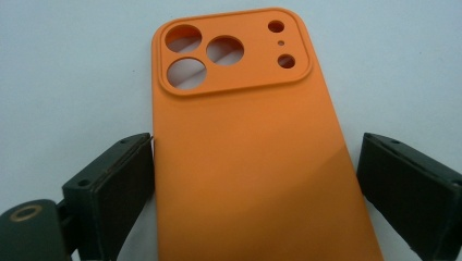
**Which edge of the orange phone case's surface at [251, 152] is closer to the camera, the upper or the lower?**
the lower edge

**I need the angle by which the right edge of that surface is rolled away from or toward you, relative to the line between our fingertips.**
0°

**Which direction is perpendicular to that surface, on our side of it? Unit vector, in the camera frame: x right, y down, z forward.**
[0.00, -0.32, -0.95]

